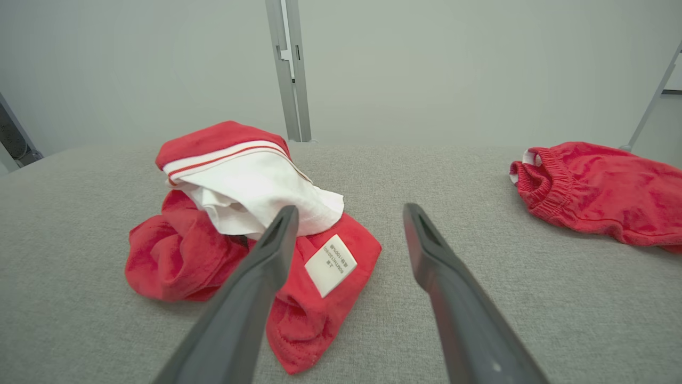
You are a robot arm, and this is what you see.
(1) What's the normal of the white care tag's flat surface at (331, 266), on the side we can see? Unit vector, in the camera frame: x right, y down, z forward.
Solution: (-0.44, -0.30, -0.85)
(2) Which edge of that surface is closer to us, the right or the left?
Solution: Right
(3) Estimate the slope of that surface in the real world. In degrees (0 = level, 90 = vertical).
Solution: 41 degrees
